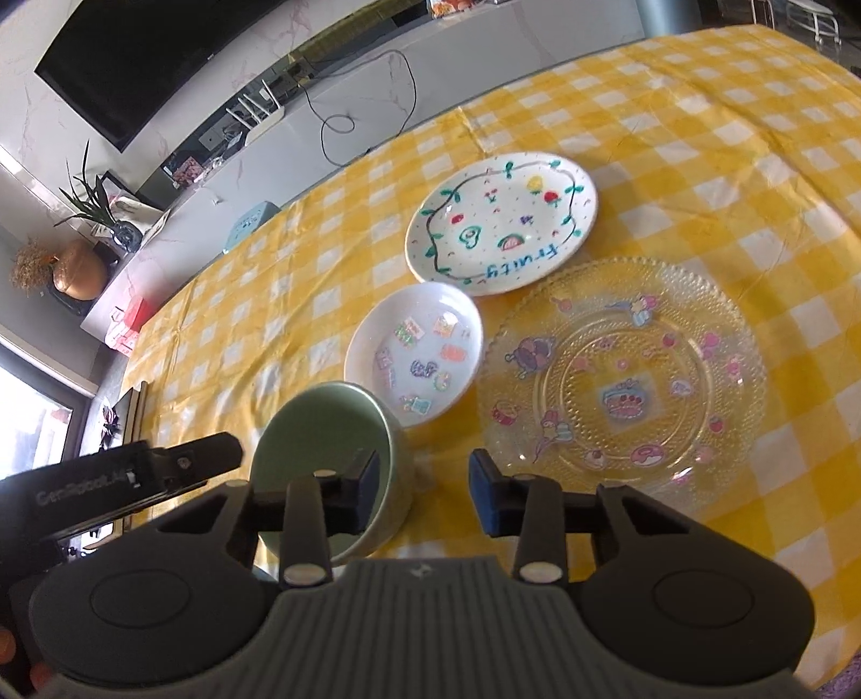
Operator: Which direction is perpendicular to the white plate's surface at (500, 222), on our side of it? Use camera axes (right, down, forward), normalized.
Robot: [-0.45, -0.47, -0.76]
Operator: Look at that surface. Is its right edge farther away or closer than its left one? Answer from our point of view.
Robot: closer
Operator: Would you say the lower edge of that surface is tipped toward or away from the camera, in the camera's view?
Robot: toward
